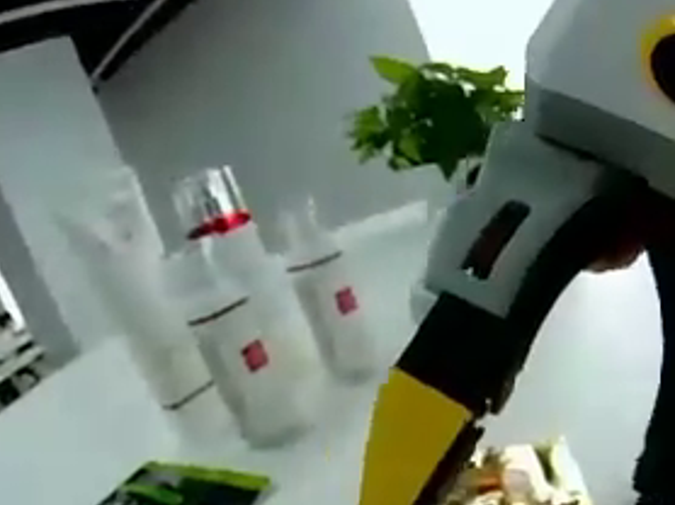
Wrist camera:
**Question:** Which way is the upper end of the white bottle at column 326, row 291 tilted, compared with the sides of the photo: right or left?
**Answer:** Left

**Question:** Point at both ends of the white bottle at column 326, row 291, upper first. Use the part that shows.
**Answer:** column 294, row 204 and column 357, row 380

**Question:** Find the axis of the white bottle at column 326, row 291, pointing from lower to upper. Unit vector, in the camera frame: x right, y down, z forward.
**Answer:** (-0.31, -0.95, -0.04)

